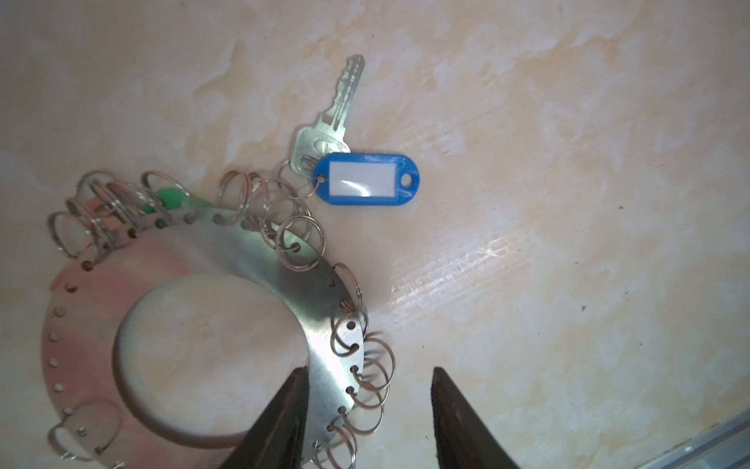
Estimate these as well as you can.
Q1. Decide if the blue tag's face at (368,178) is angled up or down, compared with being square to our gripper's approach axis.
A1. up

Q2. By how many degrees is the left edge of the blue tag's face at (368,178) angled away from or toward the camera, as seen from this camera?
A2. 6 deg toward

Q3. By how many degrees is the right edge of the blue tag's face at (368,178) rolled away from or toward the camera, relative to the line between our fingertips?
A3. 6 deg away

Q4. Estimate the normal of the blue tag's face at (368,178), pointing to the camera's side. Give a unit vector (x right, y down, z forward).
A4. (0.14, 0.18, -0.97)

